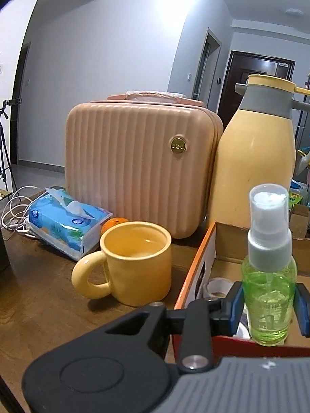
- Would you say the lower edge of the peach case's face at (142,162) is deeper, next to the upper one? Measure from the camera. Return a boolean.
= True
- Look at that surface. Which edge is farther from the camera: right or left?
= Left.
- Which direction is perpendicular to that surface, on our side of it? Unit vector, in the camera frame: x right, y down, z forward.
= [-0.39, 0.34, -0.85]
